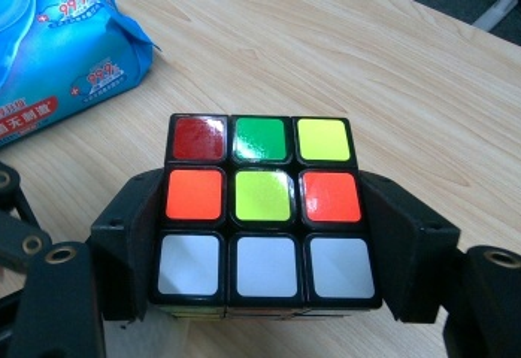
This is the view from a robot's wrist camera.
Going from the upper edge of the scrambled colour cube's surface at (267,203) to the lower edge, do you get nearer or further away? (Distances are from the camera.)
Nearer.
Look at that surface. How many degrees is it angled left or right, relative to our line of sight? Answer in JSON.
{"direction": "right", "degrees": 9}
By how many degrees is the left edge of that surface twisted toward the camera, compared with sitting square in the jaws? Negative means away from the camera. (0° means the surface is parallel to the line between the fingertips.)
1
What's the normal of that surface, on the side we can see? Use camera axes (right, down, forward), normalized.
(0.12, -0.47, -0.88)
